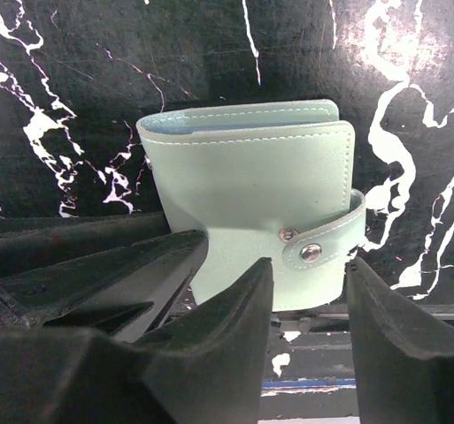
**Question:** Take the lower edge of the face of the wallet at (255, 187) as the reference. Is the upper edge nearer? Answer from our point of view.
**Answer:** yes

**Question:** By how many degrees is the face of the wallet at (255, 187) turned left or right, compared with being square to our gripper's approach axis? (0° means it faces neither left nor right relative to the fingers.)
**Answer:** 4° right

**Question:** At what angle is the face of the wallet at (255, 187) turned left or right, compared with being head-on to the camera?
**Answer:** 2° left

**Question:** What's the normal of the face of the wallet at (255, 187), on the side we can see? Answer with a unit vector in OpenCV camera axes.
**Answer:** [-0.08, 0.63, -0.77]

